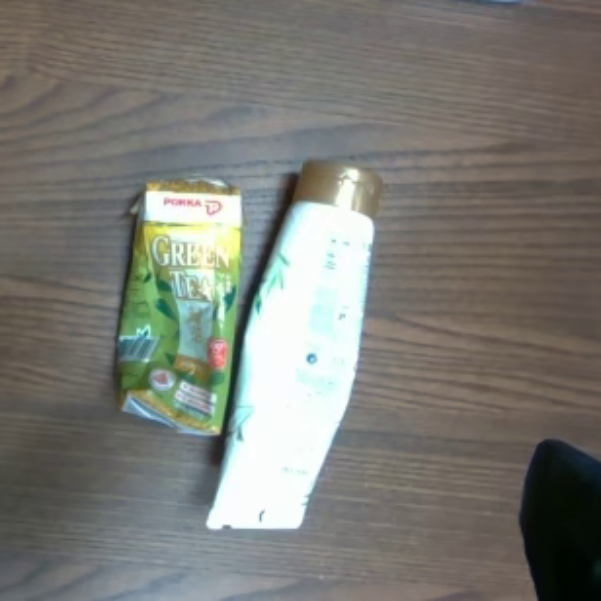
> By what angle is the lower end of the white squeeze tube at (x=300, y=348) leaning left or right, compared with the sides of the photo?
13 degrees left
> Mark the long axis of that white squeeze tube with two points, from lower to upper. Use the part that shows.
(x=255, y=543) and (x=342, y=164)
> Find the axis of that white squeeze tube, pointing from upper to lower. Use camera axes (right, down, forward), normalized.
[-0.23, 0.97, -0.04]
